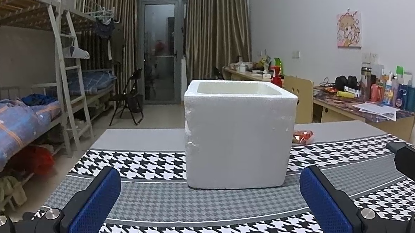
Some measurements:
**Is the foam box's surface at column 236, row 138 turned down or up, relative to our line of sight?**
down

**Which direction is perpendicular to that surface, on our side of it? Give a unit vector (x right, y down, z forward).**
x=0.00, y=0.29, z=-0.96

